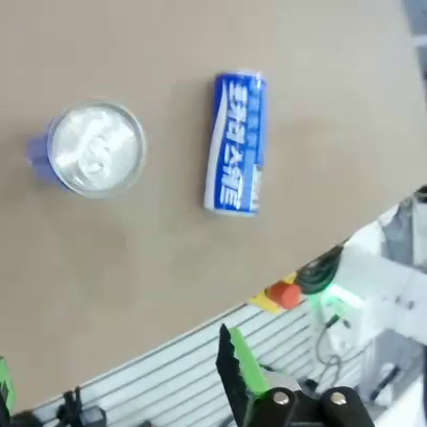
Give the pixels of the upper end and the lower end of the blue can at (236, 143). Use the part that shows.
(240, 71) and (229, 214)
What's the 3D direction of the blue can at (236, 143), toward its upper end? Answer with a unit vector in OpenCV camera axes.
[0.12, -0.99, -0.07]
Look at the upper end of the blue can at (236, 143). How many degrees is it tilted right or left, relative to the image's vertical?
4° right
